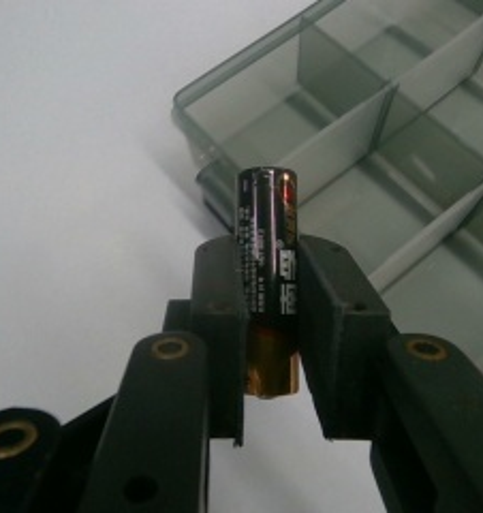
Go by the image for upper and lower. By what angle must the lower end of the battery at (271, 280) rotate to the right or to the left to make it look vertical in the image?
Turn it left by 1°.
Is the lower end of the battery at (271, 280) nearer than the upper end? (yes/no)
Yes.
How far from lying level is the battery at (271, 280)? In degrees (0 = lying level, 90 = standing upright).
10°.
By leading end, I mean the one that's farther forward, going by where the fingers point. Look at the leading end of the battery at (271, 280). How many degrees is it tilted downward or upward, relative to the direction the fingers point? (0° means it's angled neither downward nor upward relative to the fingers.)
Up by 60°.
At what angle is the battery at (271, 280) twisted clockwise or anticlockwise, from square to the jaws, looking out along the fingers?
0°.
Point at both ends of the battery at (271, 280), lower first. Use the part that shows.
(273, 396) and (268, 167)
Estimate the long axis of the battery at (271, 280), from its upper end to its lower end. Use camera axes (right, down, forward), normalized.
x=0.01, y=0.98, z=-0.21
